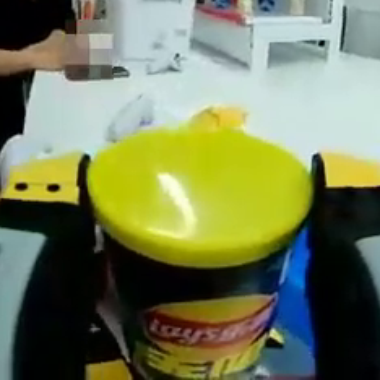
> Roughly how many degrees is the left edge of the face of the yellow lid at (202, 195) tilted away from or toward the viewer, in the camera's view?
toward by 6 degrees
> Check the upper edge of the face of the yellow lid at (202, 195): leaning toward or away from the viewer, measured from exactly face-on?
away
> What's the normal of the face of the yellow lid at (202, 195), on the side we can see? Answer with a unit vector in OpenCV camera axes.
(0.06, -0.73, -0.69)
